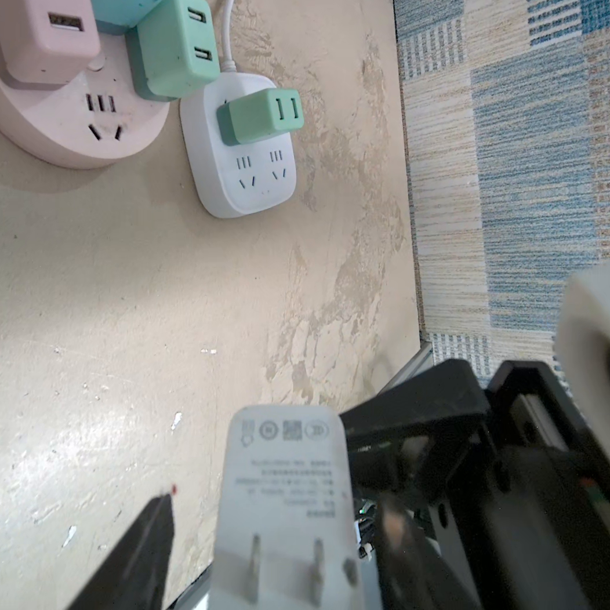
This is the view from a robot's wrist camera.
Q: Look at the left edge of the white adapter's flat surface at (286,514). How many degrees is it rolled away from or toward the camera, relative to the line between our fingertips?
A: Away from the camera by 1 degree
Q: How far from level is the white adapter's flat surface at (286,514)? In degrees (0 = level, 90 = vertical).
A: 67 degrees
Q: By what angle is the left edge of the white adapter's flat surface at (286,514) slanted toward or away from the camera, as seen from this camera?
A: 0 degrees
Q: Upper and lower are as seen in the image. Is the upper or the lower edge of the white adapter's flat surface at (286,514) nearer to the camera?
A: The lower edge
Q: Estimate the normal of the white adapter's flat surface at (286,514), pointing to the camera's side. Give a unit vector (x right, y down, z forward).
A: [0.03, -0.71, -0.70]
